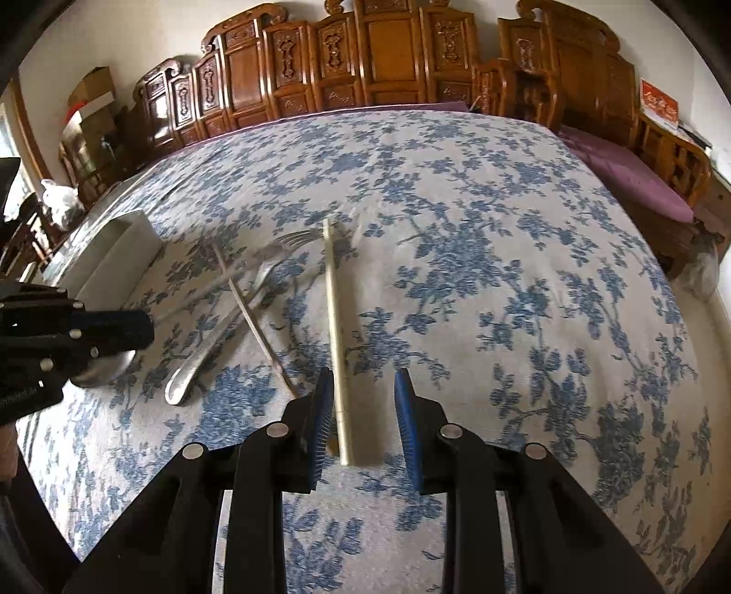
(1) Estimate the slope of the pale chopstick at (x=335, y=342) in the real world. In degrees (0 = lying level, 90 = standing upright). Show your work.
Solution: Ends: lower (x=349, y=465); upper (x=327, y=218)
Axis, upper to lower (right, down, forward): (0.13, 0.76, -0.64)
Up: (-0.12, -0.63, -0.77)
Result: 0 deg
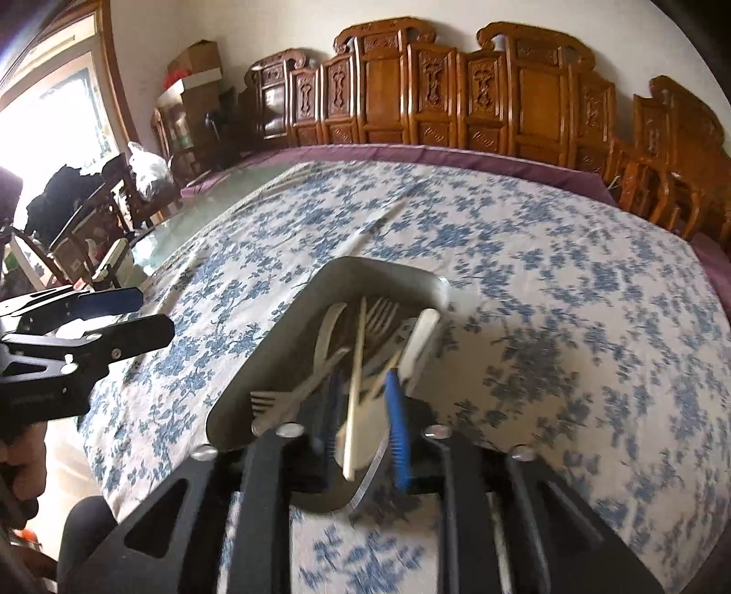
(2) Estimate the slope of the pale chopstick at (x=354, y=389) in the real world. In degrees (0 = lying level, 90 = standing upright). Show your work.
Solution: Ends: upper (x=364, y=296); lower (x=344, y=480)
Axis, lower to upper (right, down, forward): (0.06, -0.57, 0.82)
Up: (-0.13, -0.71, -0.69)
Result: 10 deg
